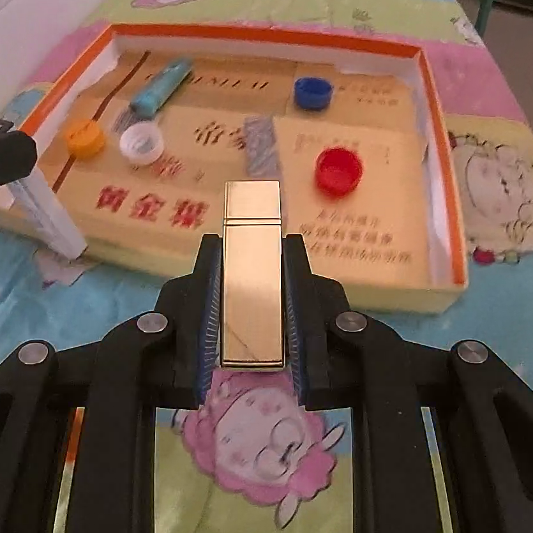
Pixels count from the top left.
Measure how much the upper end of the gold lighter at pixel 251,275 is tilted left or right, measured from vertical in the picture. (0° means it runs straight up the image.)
left by 2°
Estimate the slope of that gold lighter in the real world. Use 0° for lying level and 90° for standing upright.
6°
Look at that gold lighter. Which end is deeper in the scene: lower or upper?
the upper end
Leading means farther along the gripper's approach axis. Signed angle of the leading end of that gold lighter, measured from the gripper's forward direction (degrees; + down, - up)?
-36
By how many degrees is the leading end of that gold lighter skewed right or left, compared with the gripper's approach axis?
left by 3°
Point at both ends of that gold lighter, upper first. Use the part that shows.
248,180 and 255,370
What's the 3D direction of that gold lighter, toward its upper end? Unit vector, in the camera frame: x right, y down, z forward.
x=-0.05, y=-0.93, z=0.36
